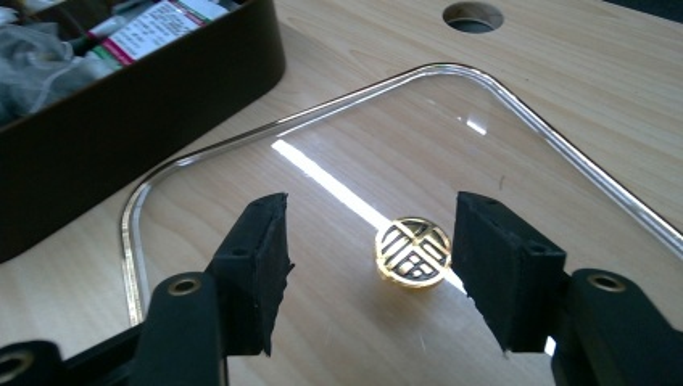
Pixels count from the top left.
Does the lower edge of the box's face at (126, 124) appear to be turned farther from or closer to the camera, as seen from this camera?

Farther

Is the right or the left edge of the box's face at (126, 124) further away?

Right

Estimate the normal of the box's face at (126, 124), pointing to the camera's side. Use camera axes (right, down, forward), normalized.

x=0.72, y=0.56, z=-0.41

